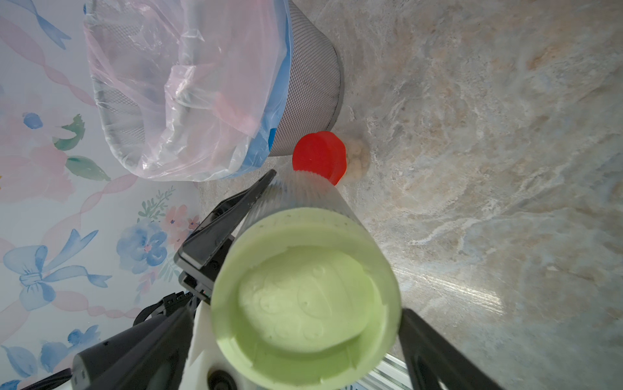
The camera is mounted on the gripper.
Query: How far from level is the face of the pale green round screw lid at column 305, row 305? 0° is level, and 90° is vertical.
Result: 38 degrees
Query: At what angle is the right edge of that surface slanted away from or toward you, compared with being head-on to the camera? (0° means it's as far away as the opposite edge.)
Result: away by 3 degrees
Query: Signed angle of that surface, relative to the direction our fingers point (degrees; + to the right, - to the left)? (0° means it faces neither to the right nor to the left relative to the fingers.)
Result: 1
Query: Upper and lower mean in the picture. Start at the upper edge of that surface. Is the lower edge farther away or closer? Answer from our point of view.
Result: farther away
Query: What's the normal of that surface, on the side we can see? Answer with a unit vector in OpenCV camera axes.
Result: (0.07, 0.25, -0.96)
